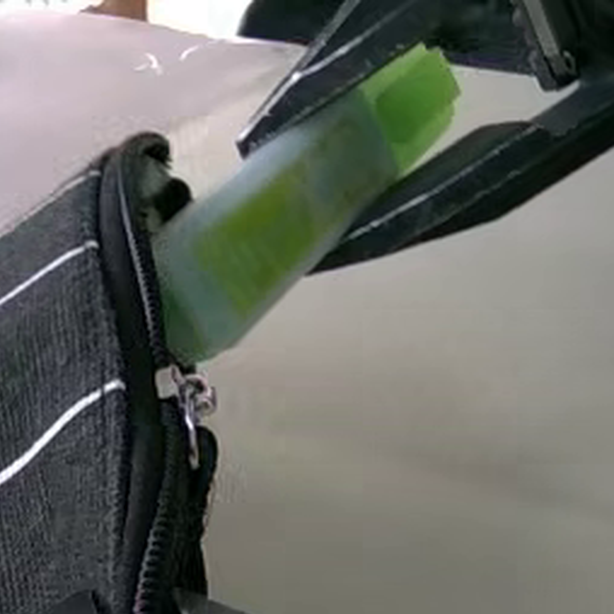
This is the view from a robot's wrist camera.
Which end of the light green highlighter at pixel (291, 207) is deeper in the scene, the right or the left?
The right end
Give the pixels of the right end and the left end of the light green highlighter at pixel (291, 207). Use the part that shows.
(449, 66) and (154, 329)
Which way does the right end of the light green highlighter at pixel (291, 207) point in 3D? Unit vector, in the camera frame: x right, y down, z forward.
x=0.53, y=-0.51, z=0.67
